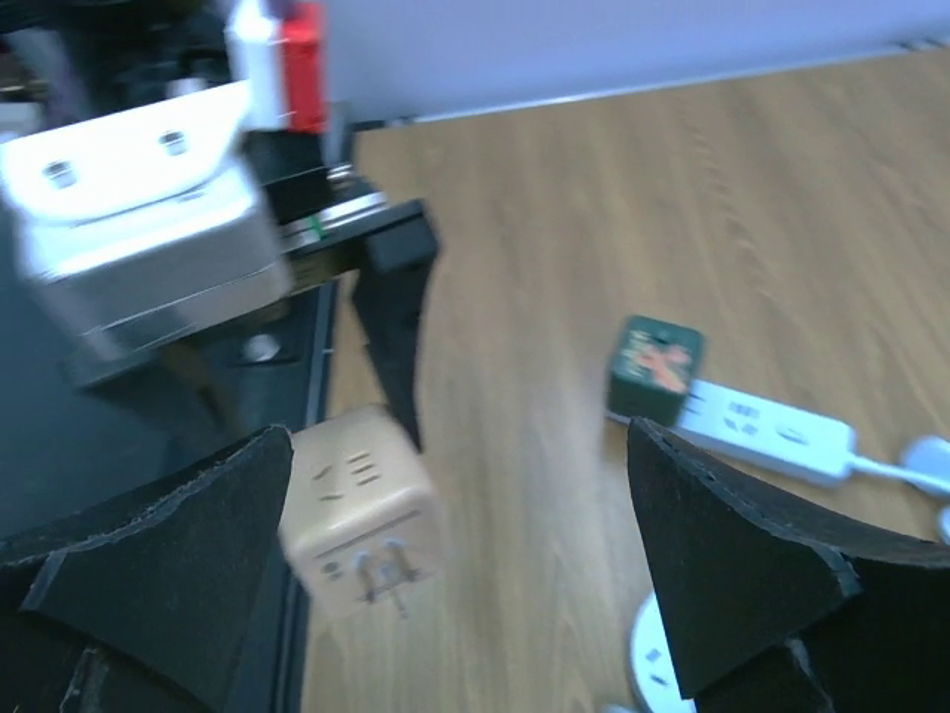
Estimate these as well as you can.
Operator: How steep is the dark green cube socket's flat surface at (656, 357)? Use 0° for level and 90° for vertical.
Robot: 2°
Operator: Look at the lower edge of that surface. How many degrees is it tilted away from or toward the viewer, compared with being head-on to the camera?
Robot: 30° toward
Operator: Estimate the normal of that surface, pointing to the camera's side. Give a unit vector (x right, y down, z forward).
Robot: x=-0.13, y=-0.50, z=-0.86
